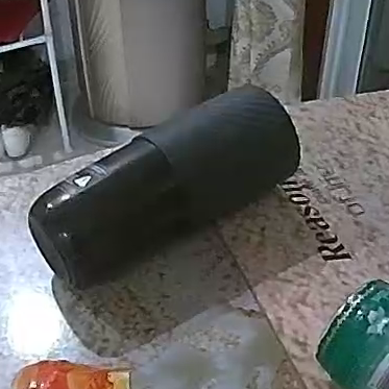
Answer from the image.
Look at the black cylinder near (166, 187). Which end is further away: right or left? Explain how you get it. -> Ends: right (289, 118); left (47, 263)
Axis, left to right (right, down, forward): x=0.80, y=-0.49, z=0.36
Result: the right end
